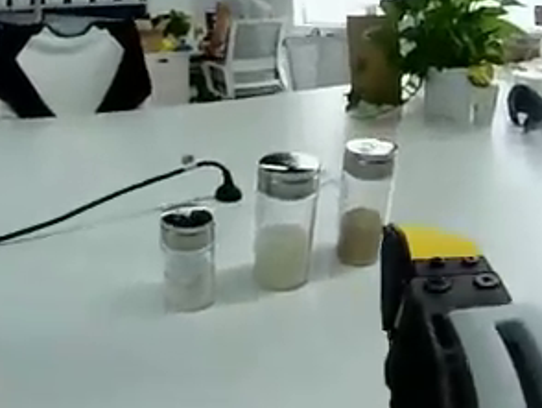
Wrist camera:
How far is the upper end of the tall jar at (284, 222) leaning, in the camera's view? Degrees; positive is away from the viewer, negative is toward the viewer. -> -29
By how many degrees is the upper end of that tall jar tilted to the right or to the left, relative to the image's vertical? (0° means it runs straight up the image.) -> 4° to the right
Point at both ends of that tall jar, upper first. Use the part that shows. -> (288, 152) and (277, 291)
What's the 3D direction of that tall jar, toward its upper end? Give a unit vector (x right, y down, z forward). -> [0.03, -0.90, -0.43]
